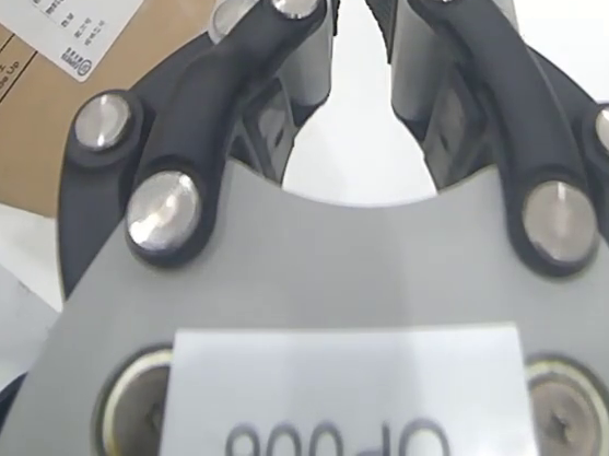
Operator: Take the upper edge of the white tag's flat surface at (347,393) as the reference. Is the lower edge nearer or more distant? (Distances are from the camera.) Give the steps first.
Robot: Normal (right, down, forward): x=-0.08, y=-0.40, z=-0.91
Result: nearer
